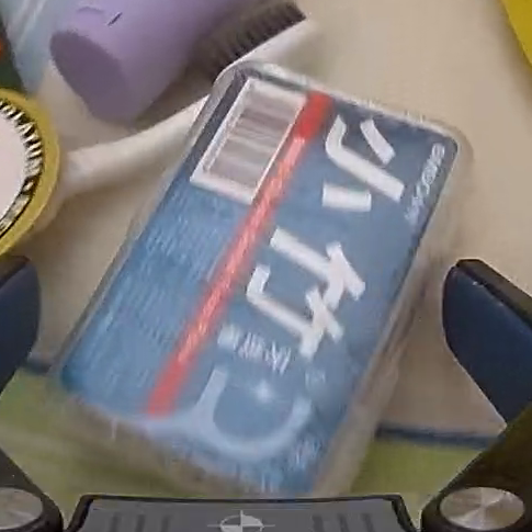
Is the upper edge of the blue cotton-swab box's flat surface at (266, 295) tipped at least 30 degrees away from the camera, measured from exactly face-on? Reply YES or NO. NO
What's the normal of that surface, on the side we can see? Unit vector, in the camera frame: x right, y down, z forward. (-0.04, -0.37, -0.93)
